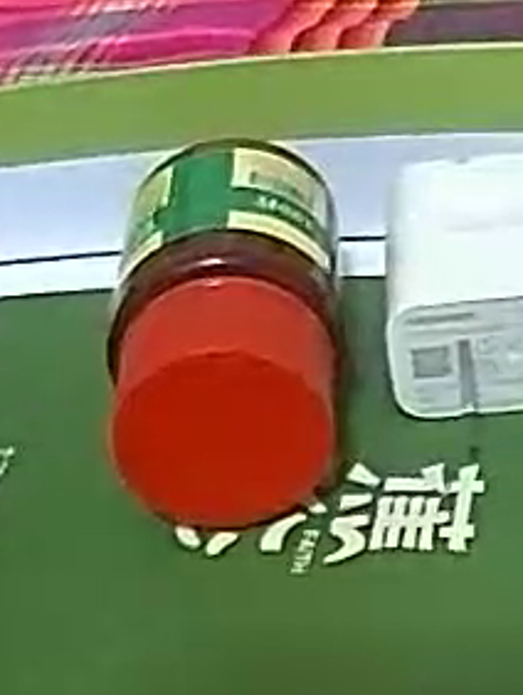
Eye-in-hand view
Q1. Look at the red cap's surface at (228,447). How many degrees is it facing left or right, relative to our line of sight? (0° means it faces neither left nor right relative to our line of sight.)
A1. Left by 3°.

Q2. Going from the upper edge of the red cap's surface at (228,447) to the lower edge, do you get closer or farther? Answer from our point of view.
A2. Farther.

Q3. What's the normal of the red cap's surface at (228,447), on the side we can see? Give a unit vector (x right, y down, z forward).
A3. [-0.02, 0.50, -0.87]

